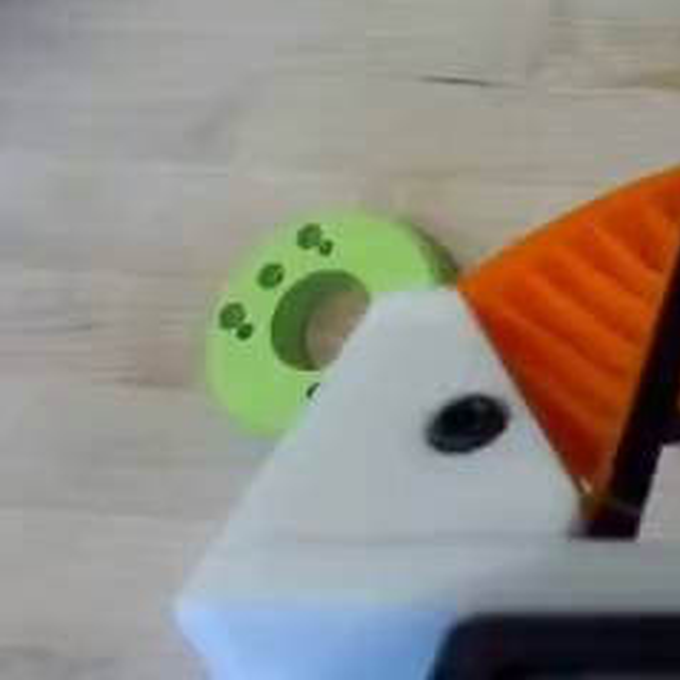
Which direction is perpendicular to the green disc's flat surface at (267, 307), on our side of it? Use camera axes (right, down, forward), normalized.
(-0.49, -0.21, -0.85)
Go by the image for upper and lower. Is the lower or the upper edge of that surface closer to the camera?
The lower edge.
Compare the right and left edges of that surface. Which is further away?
The left edge.
